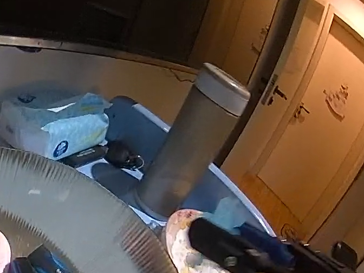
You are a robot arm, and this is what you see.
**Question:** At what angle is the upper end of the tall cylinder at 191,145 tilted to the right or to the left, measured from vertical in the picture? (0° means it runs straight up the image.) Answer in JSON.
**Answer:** {"direction": "right", "degrees": 31}

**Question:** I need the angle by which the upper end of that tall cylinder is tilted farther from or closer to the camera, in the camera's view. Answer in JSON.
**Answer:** {"direction": "closer", "degrees": 19}

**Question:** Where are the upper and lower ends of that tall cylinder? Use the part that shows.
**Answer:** 228,74 and 146,212

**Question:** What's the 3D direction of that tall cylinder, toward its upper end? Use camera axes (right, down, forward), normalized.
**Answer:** x=0.51, y=-0.81, z=-0.30

